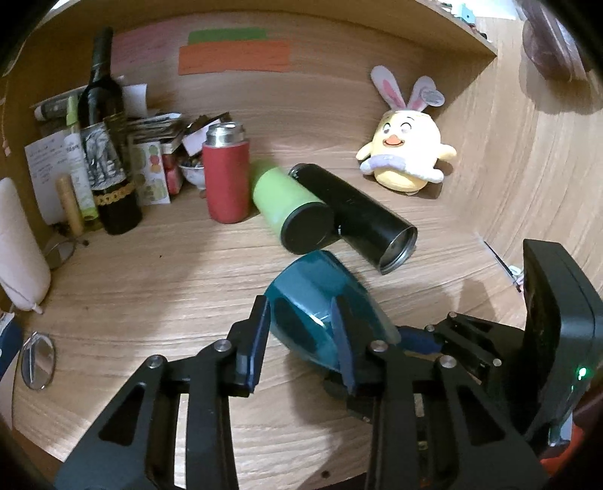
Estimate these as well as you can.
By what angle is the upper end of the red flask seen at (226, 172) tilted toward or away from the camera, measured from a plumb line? 2 degrees away
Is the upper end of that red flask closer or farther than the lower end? Closer
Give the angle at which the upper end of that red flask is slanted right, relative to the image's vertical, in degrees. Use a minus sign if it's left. -4
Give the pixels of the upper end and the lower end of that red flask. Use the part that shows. (223, 122) and (231, 223)
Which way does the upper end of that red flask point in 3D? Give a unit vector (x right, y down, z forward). (0.06, -0.80, -0.59)
